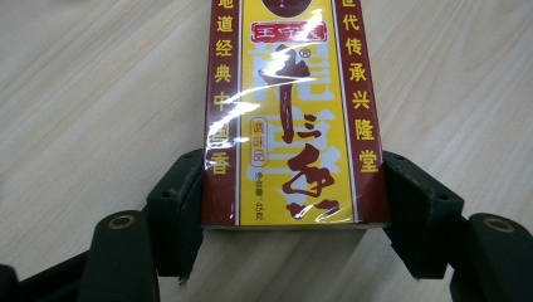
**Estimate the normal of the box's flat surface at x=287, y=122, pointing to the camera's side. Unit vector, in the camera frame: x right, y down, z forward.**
(-0.02, -0.27, -0.96)

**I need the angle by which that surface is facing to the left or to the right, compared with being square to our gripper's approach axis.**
1 degree left

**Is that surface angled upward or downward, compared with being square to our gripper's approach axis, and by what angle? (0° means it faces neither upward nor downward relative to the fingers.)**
33 degrees up

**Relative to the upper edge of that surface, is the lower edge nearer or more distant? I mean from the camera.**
nearer

